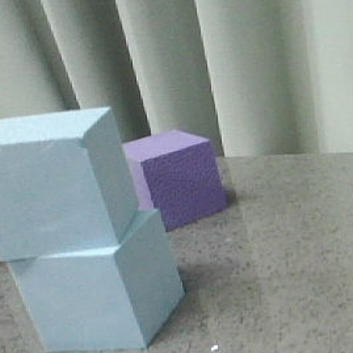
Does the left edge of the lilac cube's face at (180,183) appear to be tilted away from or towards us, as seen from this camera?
towards
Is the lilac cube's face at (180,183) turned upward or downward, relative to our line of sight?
down
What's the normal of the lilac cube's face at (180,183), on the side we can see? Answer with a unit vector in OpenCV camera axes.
(0.46, 0.15, -0.88)
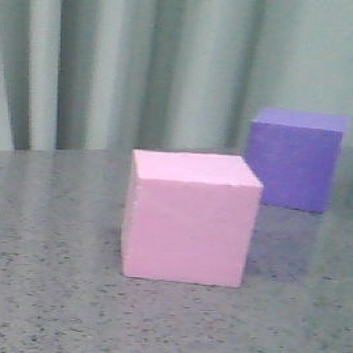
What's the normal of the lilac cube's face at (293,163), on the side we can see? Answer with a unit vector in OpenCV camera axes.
(-0.25, 0.25, -0.94)
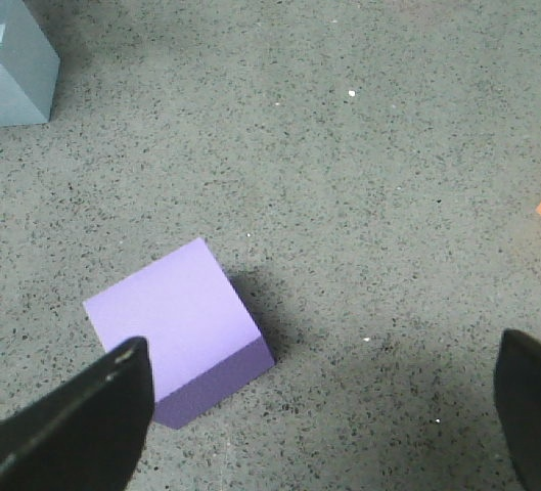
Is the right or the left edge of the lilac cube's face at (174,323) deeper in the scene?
left
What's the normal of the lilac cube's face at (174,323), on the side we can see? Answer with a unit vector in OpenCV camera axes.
(-0.10, -0.41, -0.90)
